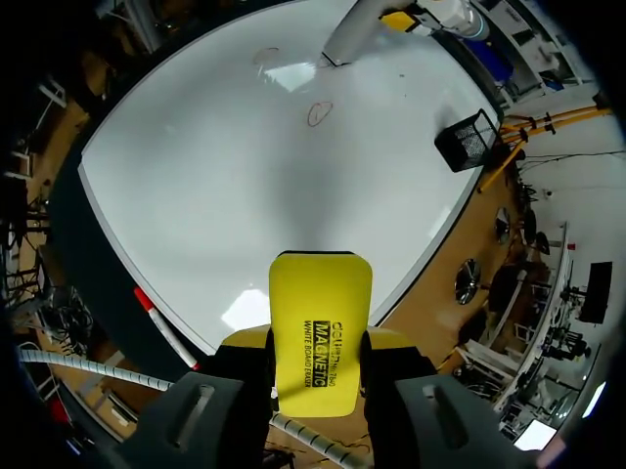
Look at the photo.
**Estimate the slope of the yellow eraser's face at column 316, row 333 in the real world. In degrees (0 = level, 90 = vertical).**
11°.

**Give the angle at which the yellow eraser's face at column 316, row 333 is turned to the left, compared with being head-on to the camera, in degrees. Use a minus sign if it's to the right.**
-1

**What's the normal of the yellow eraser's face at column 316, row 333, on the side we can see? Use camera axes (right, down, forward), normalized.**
x=-0.01, y=-0.04, z=-1.00

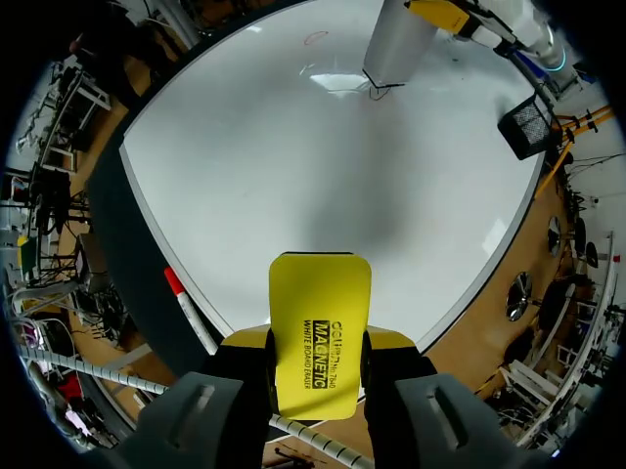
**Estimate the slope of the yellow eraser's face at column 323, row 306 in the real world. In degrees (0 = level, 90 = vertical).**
12°.

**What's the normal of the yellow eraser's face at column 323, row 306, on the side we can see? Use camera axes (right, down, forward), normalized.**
x=0.03, y=-0.22, z=-0.98

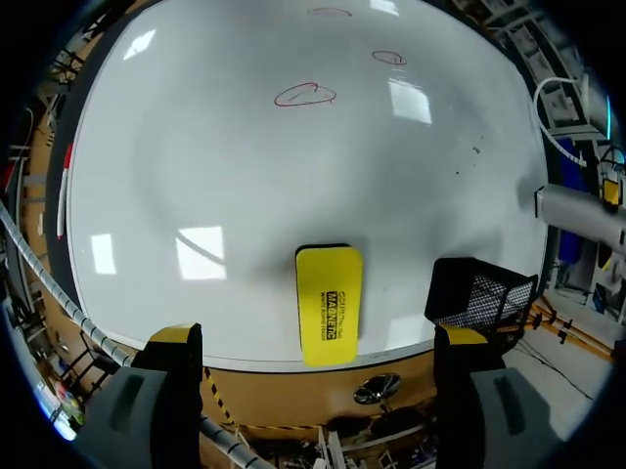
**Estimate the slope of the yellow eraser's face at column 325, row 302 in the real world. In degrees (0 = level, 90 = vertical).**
4°.

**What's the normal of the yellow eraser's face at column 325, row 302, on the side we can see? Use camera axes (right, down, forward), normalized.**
x=0.05, y=0.10, z=-0.99

